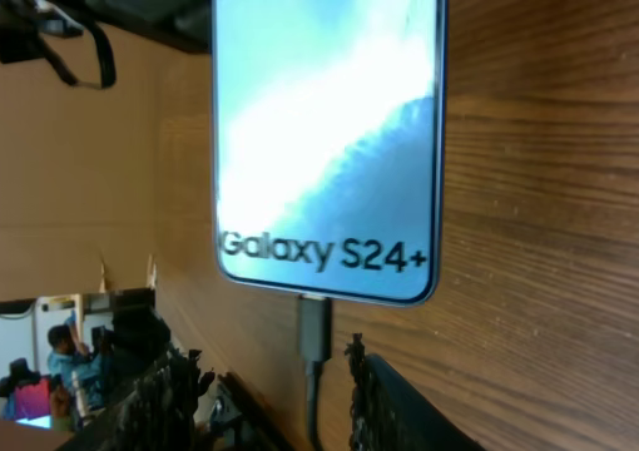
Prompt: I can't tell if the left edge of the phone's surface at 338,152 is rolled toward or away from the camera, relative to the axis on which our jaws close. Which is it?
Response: away

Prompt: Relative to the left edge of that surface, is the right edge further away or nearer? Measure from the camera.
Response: nearer

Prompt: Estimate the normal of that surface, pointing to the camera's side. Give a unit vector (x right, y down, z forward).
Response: x=-0.38, y=0.06, z=-0.92

